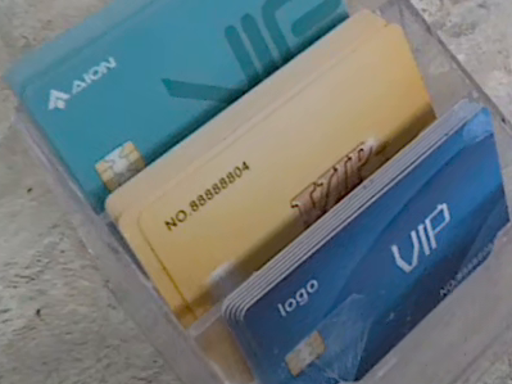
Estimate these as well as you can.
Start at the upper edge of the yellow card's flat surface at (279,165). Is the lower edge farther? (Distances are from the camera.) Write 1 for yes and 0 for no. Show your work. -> Normal (right, down, forward): [0.43, 0.21, -0.88]
Result: 1
